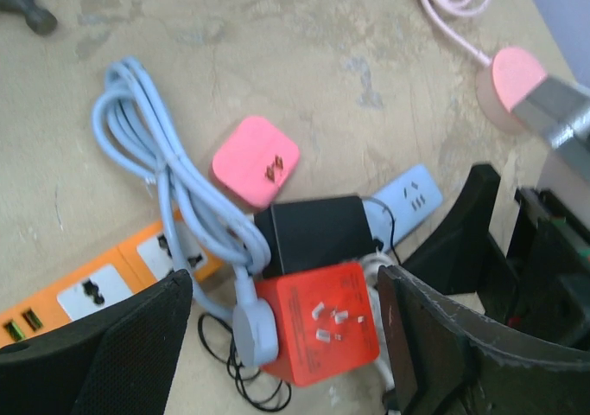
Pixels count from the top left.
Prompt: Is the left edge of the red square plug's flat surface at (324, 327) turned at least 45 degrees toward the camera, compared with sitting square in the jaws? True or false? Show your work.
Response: Normal (right, down, forward): x=0.36, y=-0.23, z=-0.90
Line between the fingertips: x=1.00, y=0.01, z=-0.03
Result: false

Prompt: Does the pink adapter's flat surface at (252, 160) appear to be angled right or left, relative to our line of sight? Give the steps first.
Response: Normal (right, down, forward): x=0.35, y=-0.17, z=-0.92
Result: right

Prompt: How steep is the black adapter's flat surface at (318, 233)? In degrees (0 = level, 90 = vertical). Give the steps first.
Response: Normal (right, down, forward): x=0.37, y=-0.29, z=-0.88
Up: x=0.36, y=-0.20, z=-0.91
Result: 5 degrees

